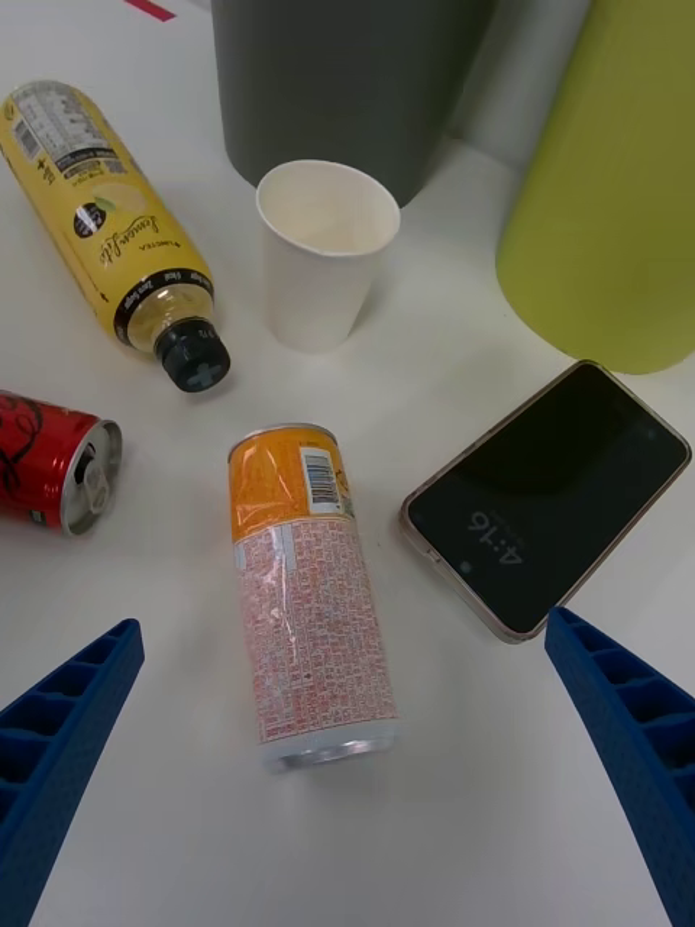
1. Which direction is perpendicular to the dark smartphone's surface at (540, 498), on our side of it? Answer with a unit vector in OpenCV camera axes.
[0.19, -0.49, -0.85]
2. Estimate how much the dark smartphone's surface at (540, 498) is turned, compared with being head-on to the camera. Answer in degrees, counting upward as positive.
29
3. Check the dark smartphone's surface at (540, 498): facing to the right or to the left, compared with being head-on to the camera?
Right.
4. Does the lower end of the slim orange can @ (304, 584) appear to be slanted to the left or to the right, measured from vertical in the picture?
Right.
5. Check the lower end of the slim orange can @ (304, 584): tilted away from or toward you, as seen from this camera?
Toward.
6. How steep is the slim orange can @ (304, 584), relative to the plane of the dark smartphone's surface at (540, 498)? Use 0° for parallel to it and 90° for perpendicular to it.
1°.
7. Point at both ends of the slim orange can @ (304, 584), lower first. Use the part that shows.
(335, 759) and (276, 426)
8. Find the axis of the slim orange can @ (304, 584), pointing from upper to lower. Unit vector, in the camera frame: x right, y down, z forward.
[0.20, 0.86, -0.46]
